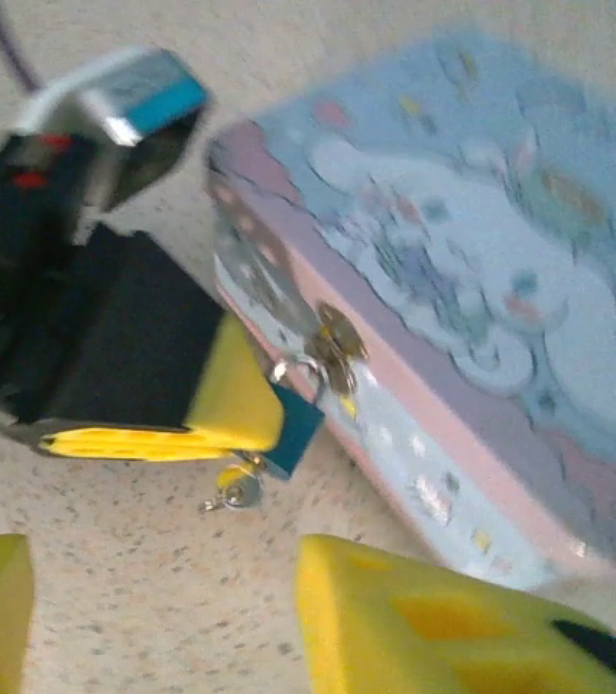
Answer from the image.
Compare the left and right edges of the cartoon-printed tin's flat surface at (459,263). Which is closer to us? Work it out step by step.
Normal (right, down, forward): x=0.09, y=-0.50, z=-0.86
Result: left
